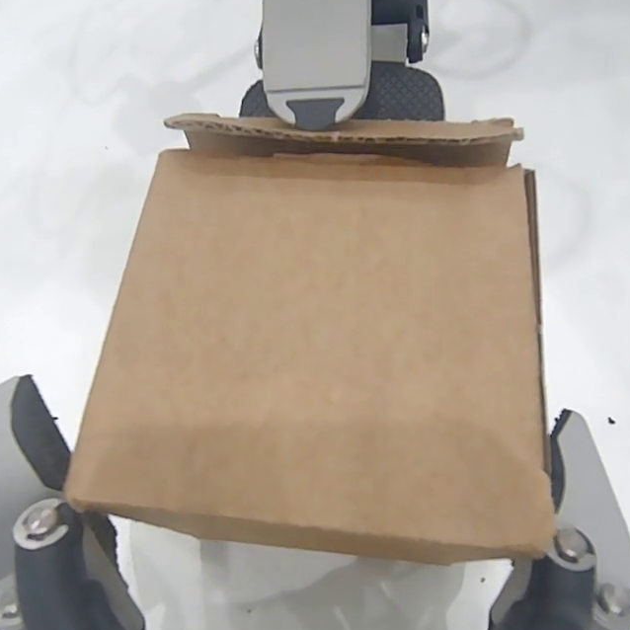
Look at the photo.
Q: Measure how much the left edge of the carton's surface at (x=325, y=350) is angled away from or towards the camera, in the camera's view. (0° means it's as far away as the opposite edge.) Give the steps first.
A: Normal (right, down, forward): [-0.03, -0.54, -0.84]
Result: away by 1°
